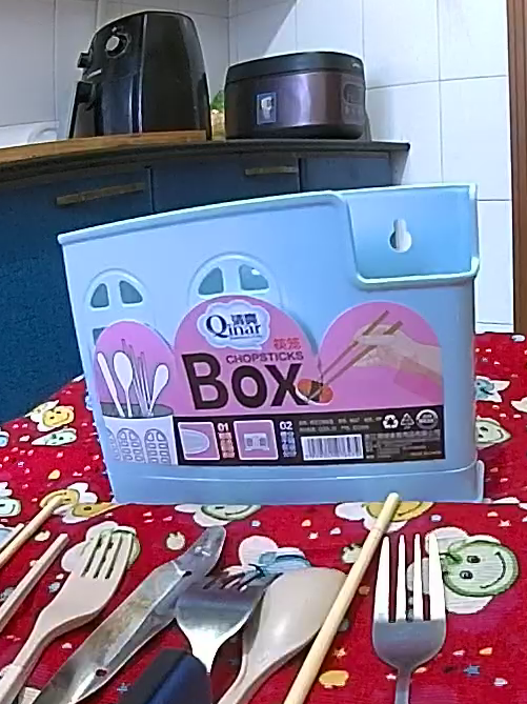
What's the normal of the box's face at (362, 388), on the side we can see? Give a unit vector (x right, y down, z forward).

x=-0.25, y=0.26, z=-0.93

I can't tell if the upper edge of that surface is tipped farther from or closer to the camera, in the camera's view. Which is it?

Closer to the camera.

